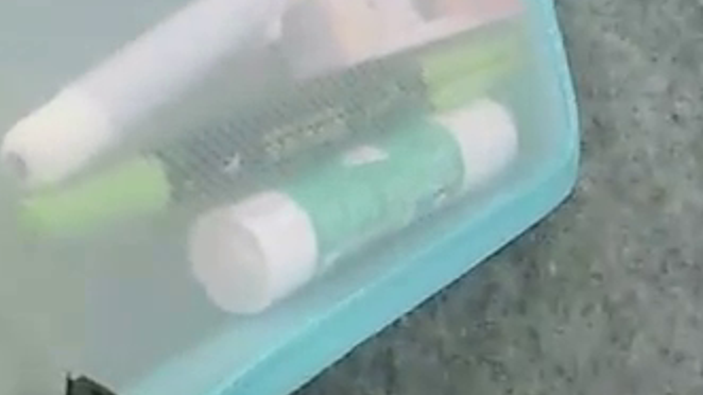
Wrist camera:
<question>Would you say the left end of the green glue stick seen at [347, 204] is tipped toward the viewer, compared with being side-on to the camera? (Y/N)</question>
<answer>Y</answer>
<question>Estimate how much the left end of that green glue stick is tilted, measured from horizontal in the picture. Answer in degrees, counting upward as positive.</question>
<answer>-28</answer>
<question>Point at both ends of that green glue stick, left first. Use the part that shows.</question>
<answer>[199, 284] and [512, 116]</answer>
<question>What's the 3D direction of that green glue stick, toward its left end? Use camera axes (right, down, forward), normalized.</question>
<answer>(-0.71, 0.39, -0.58)</answer>
